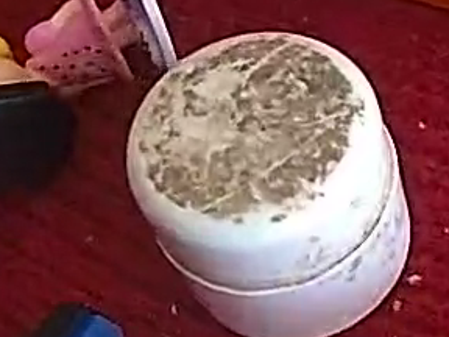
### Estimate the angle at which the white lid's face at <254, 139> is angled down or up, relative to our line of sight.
Up by 36°

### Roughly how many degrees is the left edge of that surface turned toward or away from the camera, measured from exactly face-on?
Away by 17°

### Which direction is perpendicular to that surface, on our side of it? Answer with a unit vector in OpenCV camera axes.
(-0.26, -0.55, -0.79)

